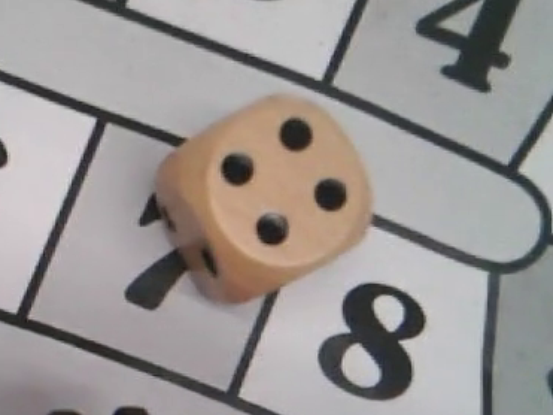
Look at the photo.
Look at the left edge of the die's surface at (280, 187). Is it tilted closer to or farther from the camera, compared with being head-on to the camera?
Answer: closer
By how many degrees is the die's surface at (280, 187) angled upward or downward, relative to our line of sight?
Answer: up by 12°
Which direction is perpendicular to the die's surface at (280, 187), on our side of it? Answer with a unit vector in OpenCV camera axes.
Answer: (0.28, -0.17, -0.94)
